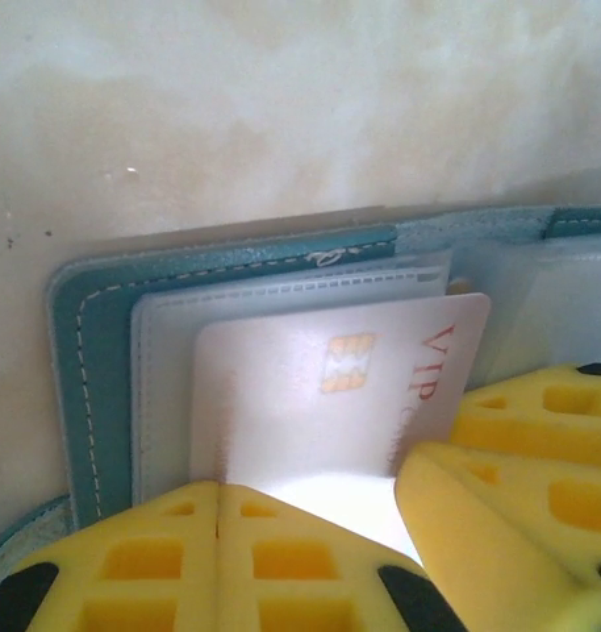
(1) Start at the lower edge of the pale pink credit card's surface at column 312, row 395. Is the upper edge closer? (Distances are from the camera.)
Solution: yes
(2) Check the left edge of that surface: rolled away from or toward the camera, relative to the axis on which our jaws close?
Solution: toward the camera
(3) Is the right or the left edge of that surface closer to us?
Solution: the left edge
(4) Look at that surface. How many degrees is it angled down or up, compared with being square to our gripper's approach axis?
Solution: down by 3 degrees
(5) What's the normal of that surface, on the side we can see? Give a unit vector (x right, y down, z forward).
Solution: [0.43, 0.45, -0.78]
